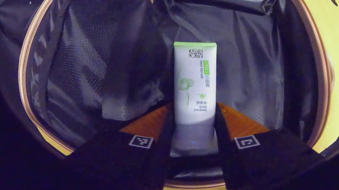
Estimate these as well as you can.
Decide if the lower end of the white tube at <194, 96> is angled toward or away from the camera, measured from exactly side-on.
Away
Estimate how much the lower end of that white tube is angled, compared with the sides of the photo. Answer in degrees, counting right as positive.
-2
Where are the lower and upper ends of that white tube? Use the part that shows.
<192, 150> and <196, 42>
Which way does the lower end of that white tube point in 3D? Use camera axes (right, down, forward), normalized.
x=-0.04, y=0.98, z=0.19
